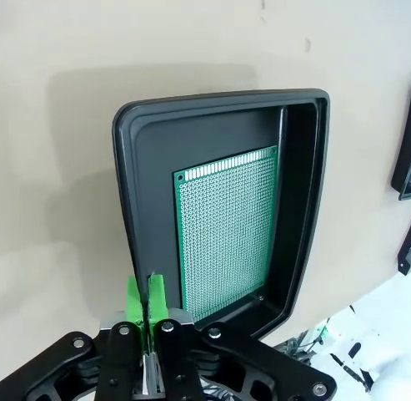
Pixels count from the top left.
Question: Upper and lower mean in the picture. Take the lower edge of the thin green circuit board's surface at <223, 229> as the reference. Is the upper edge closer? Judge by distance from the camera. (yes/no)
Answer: yes

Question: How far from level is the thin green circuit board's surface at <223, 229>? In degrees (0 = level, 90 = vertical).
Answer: 5°

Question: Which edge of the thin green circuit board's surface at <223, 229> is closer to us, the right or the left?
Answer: the left edge

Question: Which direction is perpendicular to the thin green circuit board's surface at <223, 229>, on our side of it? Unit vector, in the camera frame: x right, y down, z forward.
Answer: (0.58, 0.35, -0.73)

